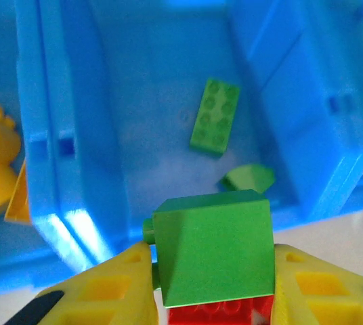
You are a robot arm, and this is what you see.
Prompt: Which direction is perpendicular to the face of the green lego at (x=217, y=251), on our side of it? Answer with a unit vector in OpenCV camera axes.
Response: (-0.11, -0.03, -0.99)

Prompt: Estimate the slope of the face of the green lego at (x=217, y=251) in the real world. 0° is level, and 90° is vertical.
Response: 13 deg

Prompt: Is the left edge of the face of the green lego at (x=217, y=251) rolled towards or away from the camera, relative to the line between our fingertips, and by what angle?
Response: towards the camera by 1 deg

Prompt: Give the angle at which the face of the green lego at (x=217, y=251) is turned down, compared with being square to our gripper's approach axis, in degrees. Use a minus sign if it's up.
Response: -28

